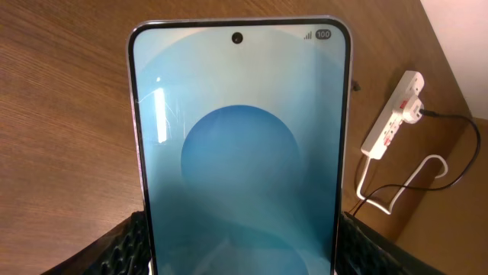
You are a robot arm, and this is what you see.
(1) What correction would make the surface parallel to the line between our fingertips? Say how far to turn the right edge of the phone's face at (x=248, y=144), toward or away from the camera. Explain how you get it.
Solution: Normal (right, down, forward): [-0.01, 0.20, -0.98]
Line between the fingertips: [1.00, 0.01, 0.00]
Result: 0°
